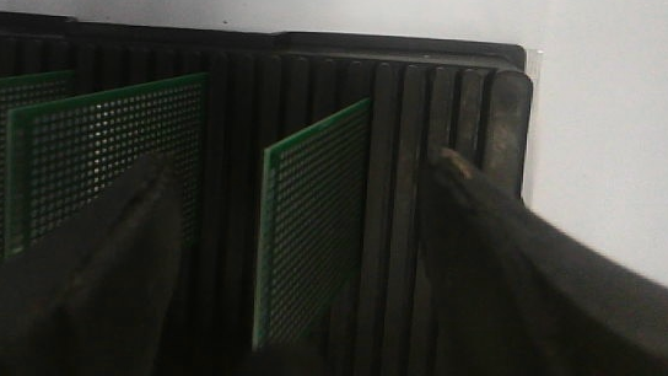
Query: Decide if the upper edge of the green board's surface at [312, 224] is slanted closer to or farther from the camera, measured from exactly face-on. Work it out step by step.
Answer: Normal (right, down, forward): (0.93, 0.21, -0.30)
Result: Closer to the camera.
